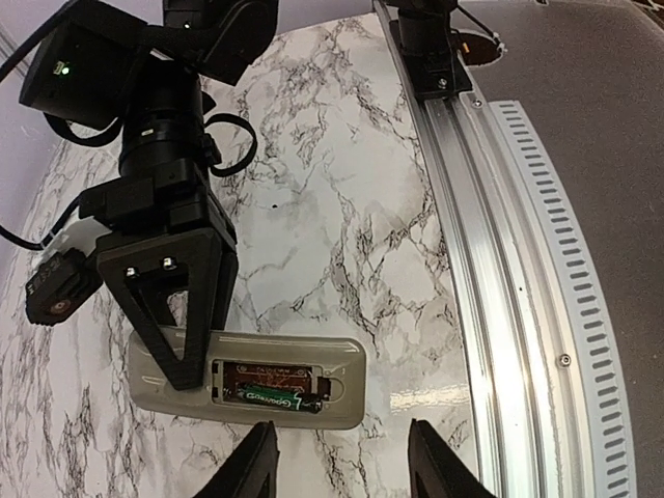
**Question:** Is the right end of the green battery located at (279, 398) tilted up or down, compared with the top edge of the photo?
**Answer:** down

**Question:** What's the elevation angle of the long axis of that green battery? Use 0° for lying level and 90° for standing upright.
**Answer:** 15°

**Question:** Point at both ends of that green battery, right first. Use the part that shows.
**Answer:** (322, 405) and (236, 390)

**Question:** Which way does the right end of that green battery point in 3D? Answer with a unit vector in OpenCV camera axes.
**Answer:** [0.99, 0.13, -0.04]

